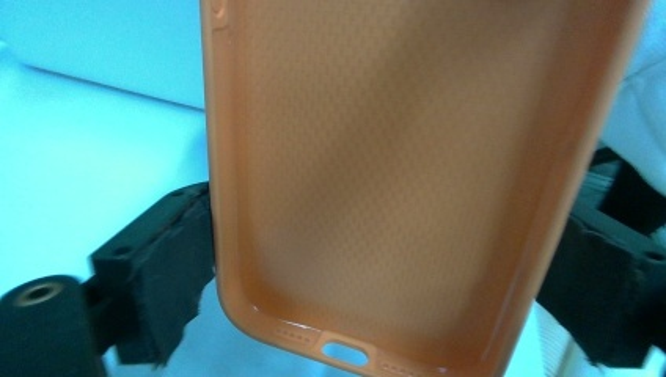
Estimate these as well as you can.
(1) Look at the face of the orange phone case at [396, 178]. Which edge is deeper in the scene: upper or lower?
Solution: lower
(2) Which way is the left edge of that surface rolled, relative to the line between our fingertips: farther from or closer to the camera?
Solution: farther
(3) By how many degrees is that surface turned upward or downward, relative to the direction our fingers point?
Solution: 1 degree down
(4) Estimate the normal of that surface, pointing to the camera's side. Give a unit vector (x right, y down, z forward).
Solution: [-0.25, 0.30, -0.92]
